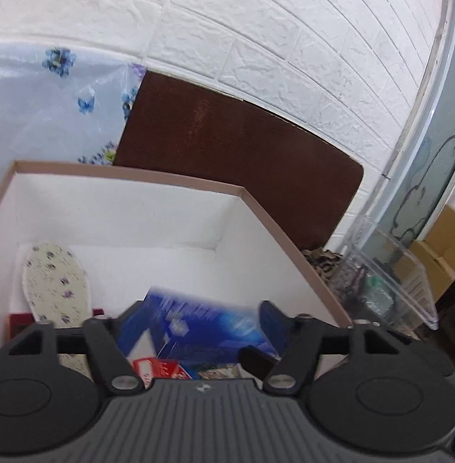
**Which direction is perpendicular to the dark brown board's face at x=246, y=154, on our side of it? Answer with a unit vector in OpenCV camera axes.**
x=0.46, y=0.56, z=-0.68

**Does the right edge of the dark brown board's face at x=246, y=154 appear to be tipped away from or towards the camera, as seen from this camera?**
away

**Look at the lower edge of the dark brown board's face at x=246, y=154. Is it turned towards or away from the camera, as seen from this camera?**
away

